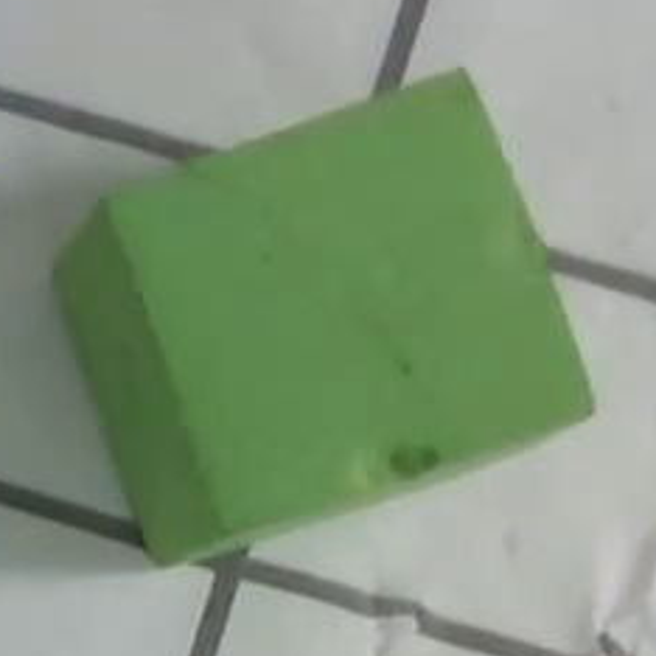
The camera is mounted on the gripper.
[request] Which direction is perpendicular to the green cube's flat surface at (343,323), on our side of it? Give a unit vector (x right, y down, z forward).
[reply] [0.22, -0.20, -0.95]
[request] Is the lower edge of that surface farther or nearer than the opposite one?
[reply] Nearer.
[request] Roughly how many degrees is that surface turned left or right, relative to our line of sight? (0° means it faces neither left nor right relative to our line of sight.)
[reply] Right by 14°.
